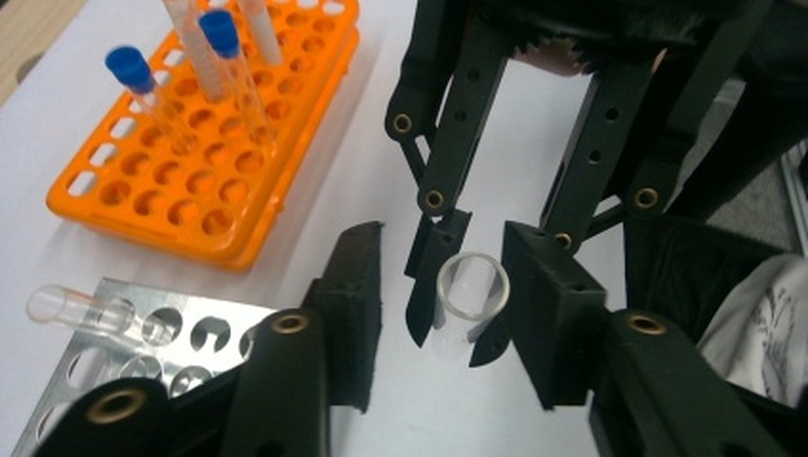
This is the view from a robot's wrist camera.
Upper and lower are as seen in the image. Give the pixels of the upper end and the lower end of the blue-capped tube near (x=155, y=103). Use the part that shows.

(x=115, y=48) and (x=190, y=151)

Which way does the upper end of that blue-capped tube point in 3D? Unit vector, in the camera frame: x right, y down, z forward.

(0.15, -0.30, -0.94)

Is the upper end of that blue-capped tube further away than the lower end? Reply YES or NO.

NO

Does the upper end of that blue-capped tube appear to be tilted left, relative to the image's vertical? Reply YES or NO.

YES

